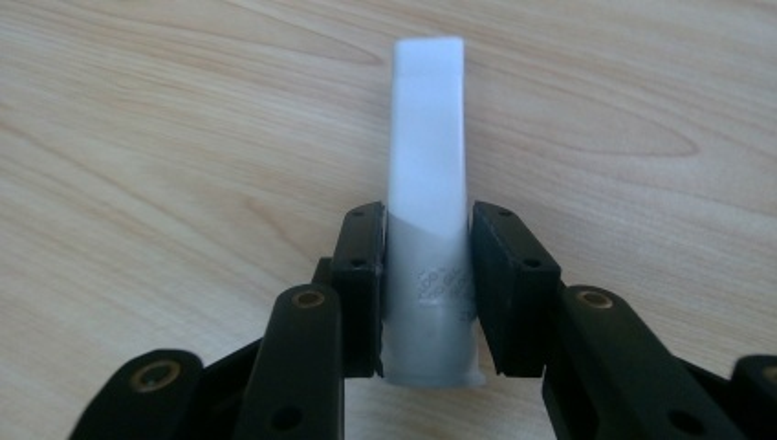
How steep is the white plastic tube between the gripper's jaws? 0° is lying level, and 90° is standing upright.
4 degrees
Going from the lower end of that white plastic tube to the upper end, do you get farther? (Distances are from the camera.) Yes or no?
Yes
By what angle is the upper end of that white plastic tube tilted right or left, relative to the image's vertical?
0 degrees
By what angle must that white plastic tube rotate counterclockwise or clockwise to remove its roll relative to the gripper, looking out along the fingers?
Turn it counterclockwise by 1 degree
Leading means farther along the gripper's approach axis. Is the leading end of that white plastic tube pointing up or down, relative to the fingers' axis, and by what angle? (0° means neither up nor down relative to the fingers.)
Up by 61 degrees
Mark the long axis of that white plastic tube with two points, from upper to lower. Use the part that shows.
(427, 38) and (430, 386)
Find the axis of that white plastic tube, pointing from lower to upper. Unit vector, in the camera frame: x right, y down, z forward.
x=0.01, y=-0.98, z=0.20
